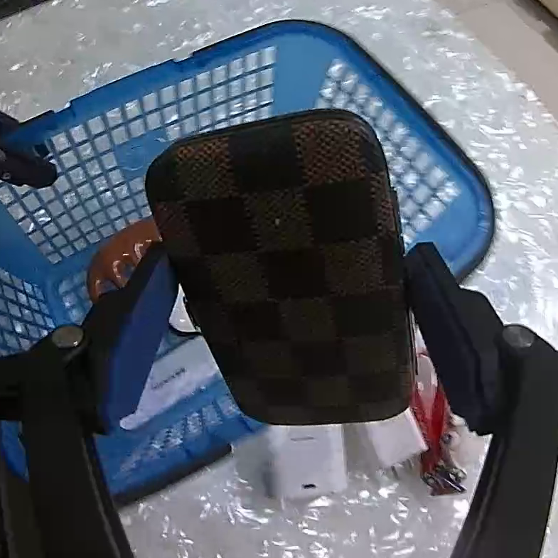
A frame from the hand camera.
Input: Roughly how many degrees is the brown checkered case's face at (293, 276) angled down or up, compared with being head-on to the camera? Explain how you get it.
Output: Normal (right, down, forward): (-0.19, 0.54, -0.82)
Result: Down by 33 degrees.
